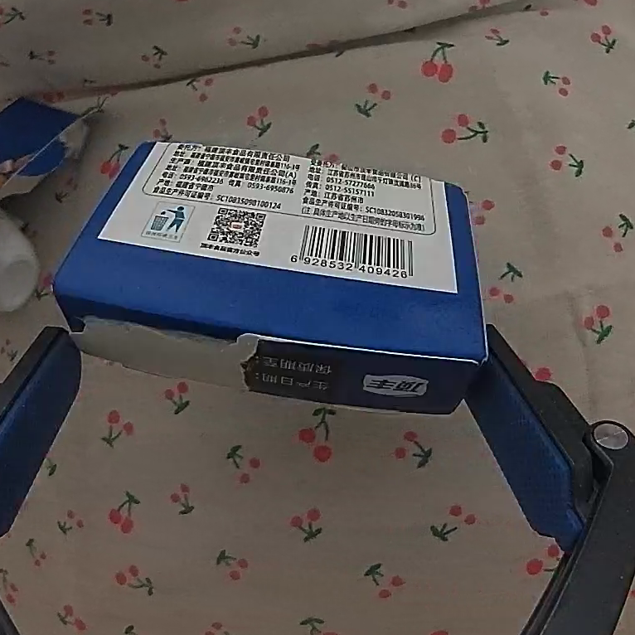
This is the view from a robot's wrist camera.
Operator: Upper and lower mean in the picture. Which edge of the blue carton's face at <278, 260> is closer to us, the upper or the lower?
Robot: lower
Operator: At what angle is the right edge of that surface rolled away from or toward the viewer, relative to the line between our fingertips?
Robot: away by 1°
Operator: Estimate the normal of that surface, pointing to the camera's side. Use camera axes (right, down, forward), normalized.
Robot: [0.10, -0.58, -0.81]
